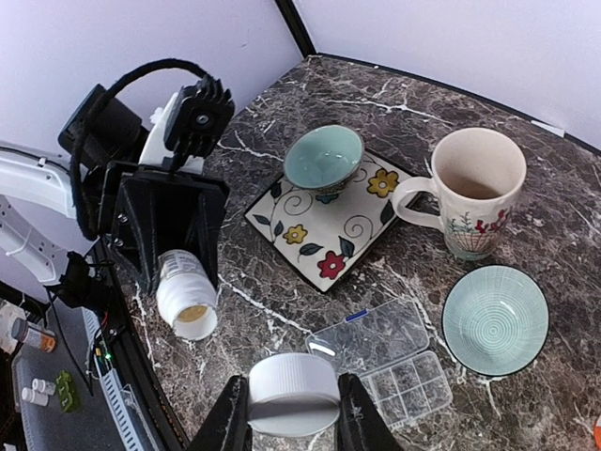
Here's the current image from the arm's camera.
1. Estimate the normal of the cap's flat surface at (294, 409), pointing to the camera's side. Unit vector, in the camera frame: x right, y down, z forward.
[0.10, 0.43, -0.90]
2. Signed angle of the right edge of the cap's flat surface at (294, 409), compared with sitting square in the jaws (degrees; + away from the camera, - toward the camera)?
5
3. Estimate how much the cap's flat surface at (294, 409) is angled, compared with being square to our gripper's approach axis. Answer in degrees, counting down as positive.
0
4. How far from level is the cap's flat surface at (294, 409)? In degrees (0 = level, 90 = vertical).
64°
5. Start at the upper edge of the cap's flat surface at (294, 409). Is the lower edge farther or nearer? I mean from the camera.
farther
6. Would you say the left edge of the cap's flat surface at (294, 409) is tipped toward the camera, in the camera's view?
yes
